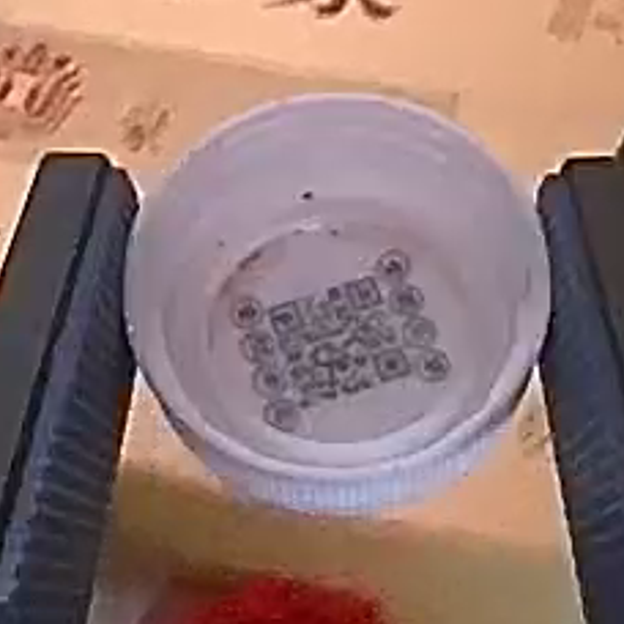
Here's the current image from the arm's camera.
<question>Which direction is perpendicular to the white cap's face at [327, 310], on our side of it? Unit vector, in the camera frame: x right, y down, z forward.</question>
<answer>(-0.15, 0.02, -0.99)</answer>
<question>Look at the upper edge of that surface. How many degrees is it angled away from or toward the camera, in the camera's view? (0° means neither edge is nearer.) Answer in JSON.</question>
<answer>{"direction": "toward", "degrees": 1}</answer>
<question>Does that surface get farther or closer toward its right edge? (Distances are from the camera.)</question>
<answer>closer</answer>
